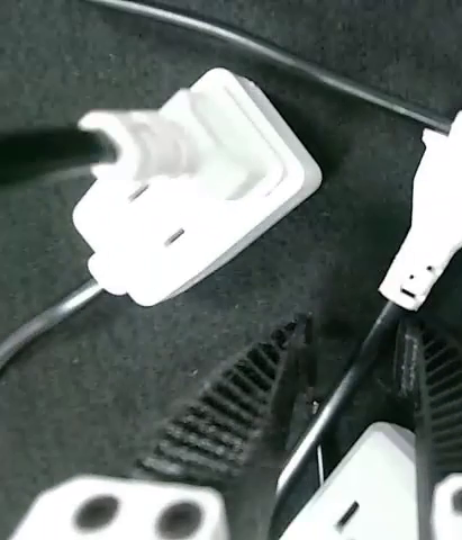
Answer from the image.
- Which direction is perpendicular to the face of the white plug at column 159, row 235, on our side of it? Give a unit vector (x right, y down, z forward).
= [-0.39, 0.23, -0.89]
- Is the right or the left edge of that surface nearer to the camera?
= the right edge
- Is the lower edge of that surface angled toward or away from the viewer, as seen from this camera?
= away
